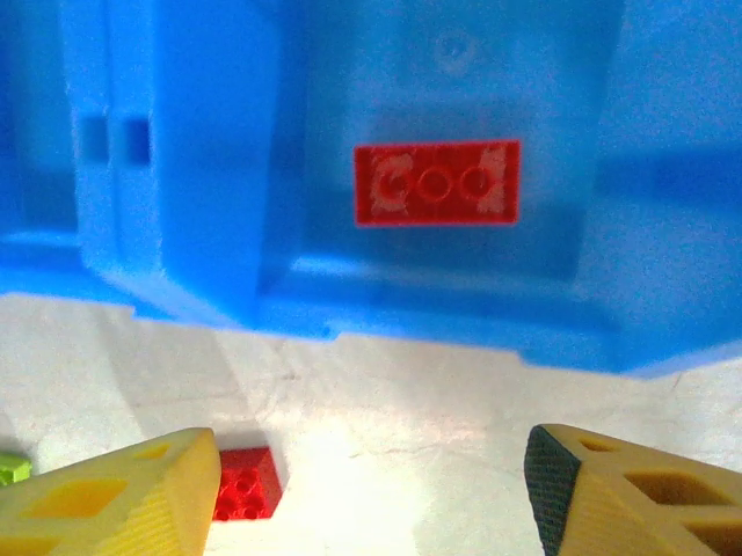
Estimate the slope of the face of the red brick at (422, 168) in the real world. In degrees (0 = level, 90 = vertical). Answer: 3°
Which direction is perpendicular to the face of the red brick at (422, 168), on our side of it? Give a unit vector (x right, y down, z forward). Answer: x=-0.14, y=0.28, z=-0.95
